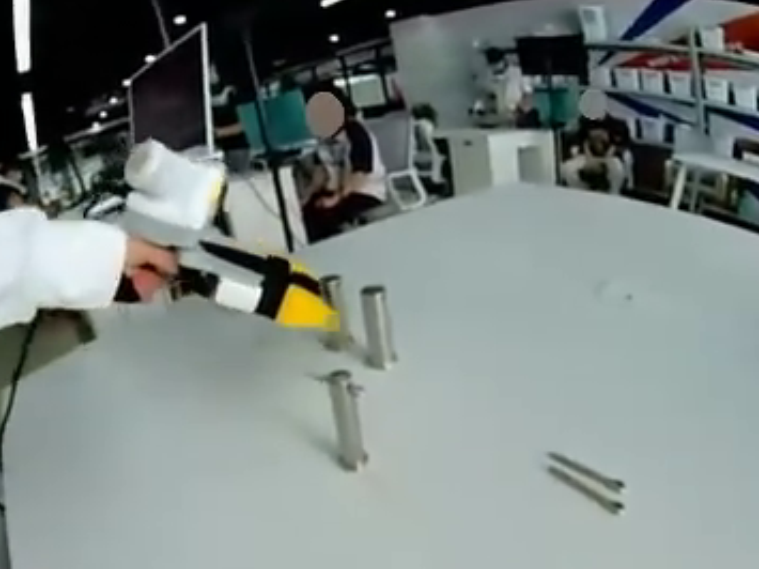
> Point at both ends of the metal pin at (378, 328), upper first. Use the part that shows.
(372, 286) and (384, 369)
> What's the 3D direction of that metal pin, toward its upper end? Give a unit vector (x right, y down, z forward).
x=-0.13, y=-0.92, z=-0.36
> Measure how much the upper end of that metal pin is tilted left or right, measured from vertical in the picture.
8° left
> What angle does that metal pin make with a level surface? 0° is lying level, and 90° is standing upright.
89°
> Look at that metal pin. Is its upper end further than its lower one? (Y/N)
N
